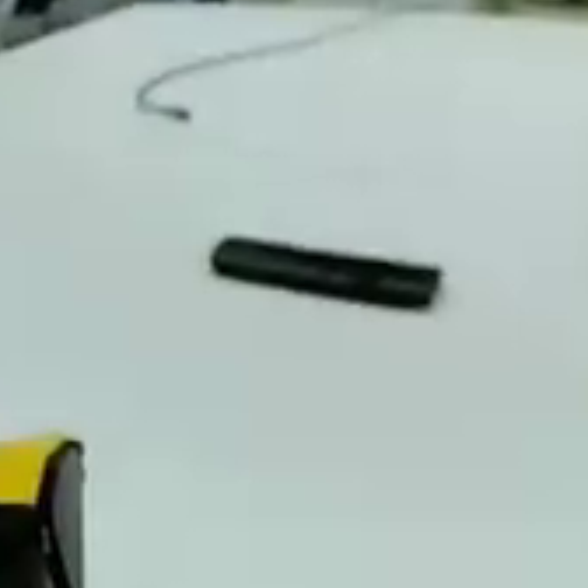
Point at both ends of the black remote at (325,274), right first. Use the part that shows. (438,290) and (212,254)
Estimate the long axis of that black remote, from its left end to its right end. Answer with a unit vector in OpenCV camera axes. (0.90, 0.15, -0.40)
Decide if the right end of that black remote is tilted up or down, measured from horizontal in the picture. down
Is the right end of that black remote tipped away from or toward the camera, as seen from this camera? toward
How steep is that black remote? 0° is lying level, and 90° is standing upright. 0°
